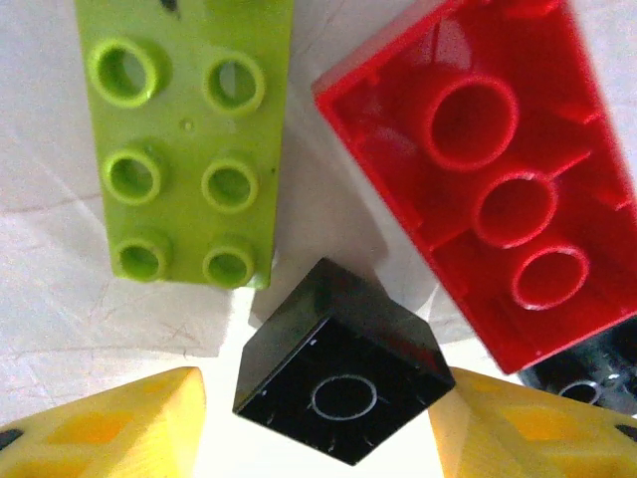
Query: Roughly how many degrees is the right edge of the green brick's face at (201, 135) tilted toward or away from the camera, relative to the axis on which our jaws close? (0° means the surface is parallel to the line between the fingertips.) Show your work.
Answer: Normal (right, down, forward): x=0.11, y=0.46, z=-0.88
Line between the fingertips: x=1.00, y=-0.01, z=0.01
Result: Away by 6°.
